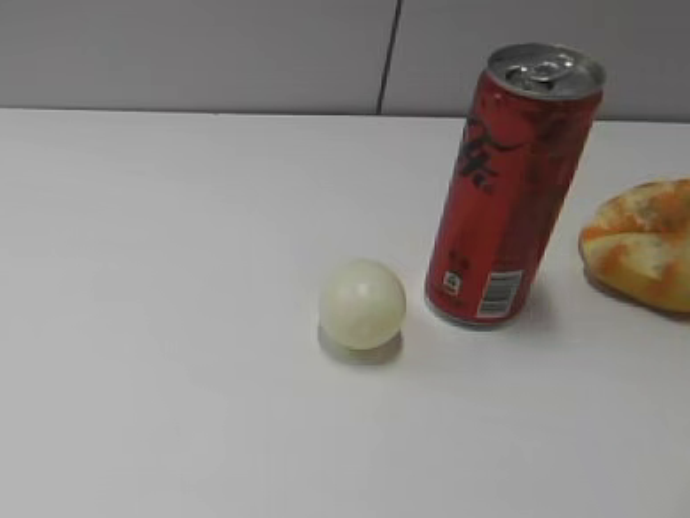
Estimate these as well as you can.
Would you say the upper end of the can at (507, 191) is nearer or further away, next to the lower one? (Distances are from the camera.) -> Nearer
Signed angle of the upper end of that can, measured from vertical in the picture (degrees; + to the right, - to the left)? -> 18
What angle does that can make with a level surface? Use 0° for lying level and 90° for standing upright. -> 88 degrees
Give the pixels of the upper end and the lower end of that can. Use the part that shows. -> (555, 45) and (463, 324)
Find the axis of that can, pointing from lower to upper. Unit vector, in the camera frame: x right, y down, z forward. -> x=0.14, y=-0.81, z=-0.57
